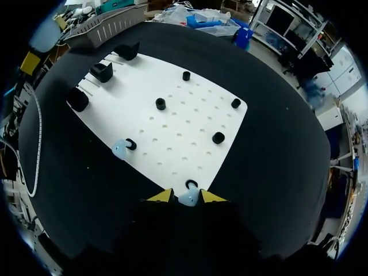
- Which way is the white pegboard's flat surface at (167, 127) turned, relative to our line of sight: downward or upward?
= Up
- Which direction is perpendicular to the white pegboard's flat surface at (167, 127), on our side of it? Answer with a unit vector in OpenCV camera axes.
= [0.06, -0.28, -0.96]
